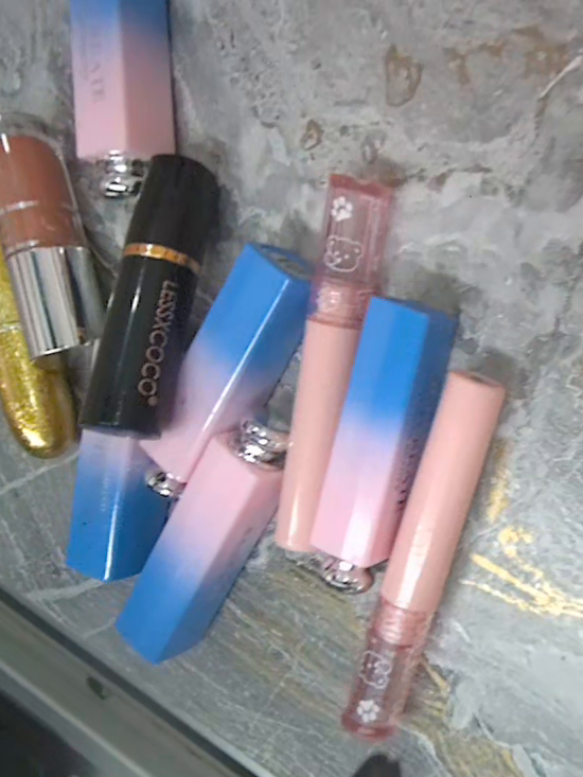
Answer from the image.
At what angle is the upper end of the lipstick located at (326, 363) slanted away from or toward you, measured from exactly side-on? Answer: 4 deg toward.
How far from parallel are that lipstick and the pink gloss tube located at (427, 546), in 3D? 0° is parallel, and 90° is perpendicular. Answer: 8 deg.
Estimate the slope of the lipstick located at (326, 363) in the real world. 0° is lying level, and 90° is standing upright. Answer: 4 deg.
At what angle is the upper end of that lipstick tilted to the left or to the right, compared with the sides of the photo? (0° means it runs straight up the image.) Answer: 12 deg right.
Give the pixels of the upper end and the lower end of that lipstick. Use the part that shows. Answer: (364, 180) and (287, 550)
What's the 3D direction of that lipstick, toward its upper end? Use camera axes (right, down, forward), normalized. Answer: (0.20, -0.97, -0.11)
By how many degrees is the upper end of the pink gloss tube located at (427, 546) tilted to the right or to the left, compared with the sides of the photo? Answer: 17 deg right.
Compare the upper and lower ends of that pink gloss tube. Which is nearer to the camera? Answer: Upper.
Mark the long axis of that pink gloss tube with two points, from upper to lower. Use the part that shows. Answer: (479, 376) and (367, 738)
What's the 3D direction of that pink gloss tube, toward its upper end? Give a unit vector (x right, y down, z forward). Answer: (0.25, -0.94, -0.24)
